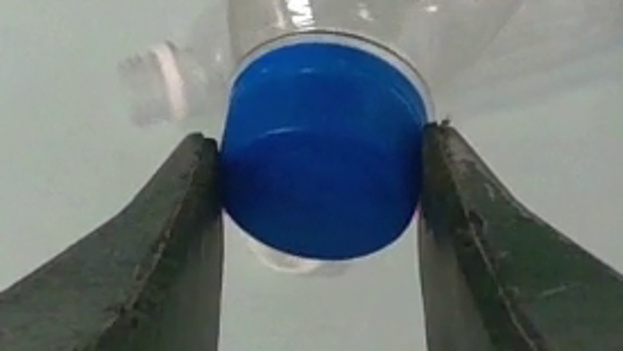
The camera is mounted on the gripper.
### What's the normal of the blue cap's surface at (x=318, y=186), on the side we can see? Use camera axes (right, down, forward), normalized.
[-0.03, 0.59, -0.81]

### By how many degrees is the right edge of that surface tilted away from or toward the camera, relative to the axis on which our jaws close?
toward by 1°

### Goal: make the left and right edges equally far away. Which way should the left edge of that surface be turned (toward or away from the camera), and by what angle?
turn it toward the camera by 2°

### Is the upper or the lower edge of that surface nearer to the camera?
upper

